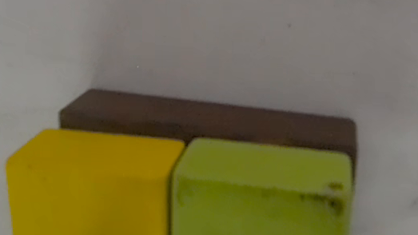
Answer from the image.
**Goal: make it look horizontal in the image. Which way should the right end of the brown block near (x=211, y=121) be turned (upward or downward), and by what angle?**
turn it 5 deg up

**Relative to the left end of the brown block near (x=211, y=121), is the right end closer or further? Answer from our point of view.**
closer

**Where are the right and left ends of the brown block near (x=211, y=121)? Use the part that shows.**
(x=358, y=134) and (x=60, y=108)

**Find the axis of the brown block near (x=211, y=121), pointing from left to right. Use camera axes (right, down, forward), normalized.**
[0.98, 0.08, -0.18]

